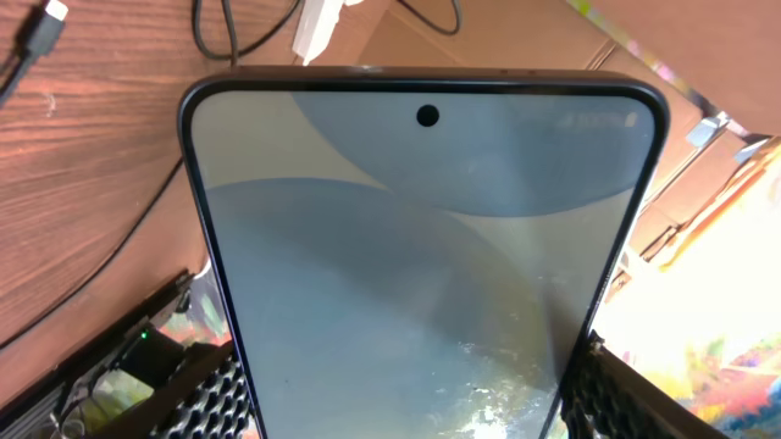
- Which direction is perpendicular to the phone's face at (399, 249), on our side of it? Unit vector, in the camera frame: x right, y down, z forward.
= x=-0.01, y=0.48, z=-0.88
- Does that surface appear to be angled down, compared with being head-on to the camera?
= Yes
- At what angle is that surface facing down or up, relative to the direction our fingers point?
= 3° down
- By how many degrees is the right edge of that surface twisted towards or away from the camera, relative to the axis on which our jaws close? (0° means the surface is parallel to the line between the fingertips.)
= 0°
